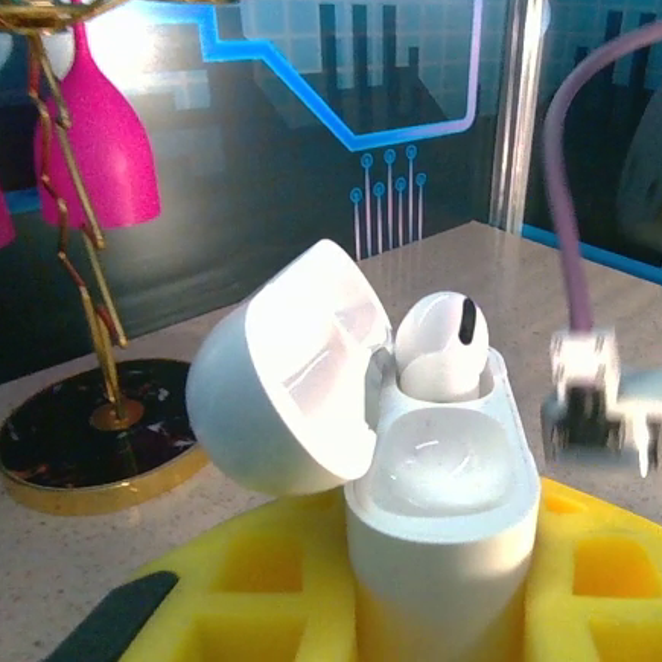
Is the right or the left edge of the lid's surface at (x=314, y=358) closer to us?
the left edge
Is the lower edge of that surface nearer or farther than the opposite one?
nearer
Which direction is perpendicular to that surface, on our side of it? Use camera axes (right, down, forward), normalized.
x=0.80, y=-0.52, z=-0.29
